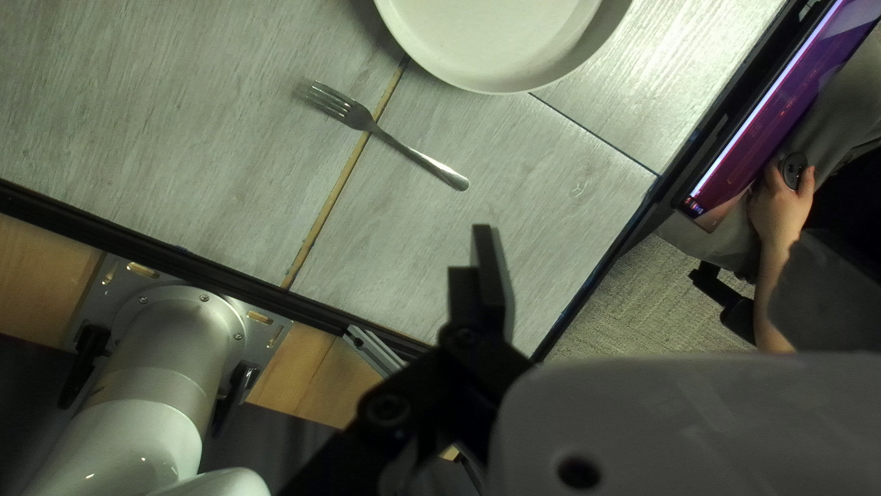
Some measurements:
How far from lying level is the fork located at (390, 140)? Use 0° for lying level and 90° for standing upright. 0°
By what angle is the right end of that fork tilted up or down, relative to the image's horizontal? down by 32°
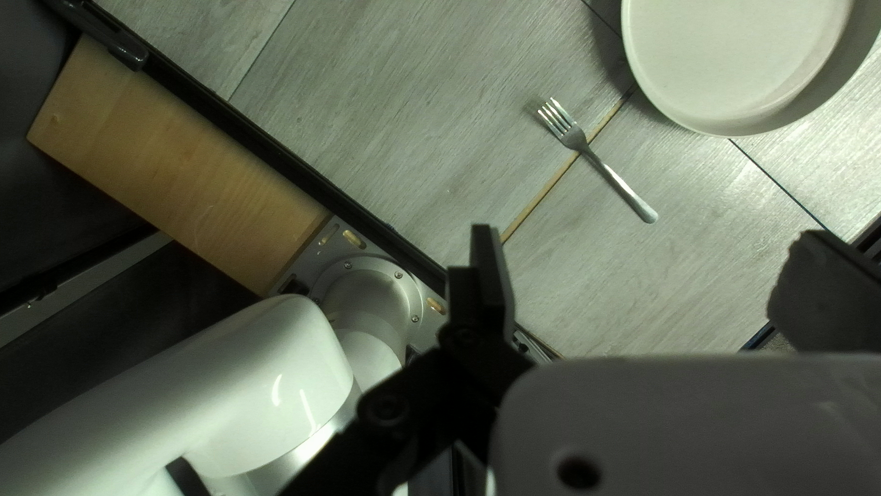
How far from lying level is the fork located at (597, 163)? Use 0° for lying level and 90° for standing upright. 1°
